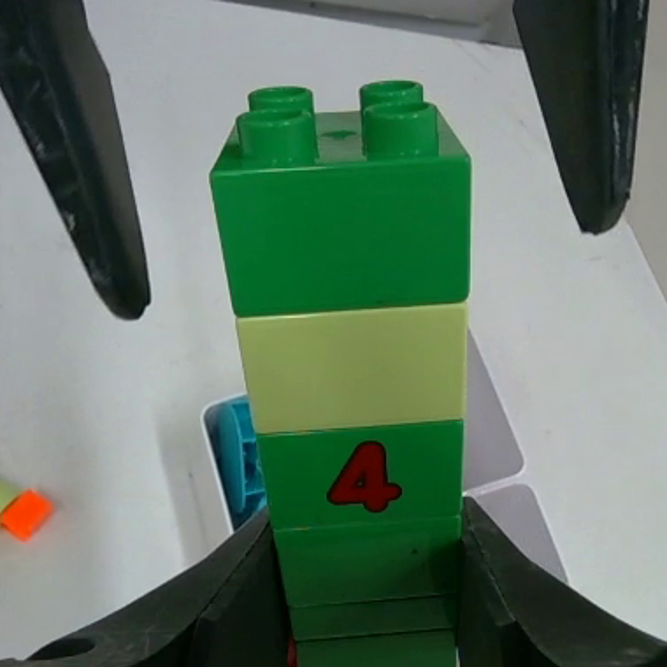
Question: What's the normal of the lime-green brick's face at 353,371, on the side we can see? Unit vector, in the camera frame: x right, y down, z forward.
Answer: x=0.02, y=0.46, z=-0.89

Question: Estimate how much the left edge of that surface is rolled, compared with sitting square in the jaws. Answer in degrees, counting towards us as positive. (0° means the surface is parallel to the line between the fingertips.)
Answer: 6

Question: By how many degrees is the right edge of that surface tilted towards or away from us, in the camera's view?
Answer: Away from us by 3°

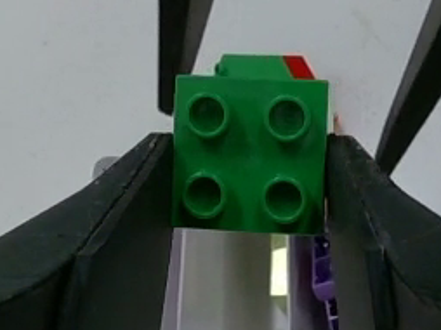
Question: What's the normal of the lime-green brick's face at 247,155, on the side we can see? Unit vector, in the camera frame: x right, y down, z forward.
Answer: x=-0.15, y=0.06, z=-0.99

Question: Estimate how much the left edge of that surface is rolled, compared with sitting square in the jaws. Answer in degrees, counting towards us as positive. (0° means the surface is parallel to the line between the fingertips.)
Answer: -4

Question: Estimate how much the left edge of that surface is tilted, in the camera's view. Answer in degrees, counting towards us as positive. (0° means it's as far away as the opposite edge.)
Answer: -6

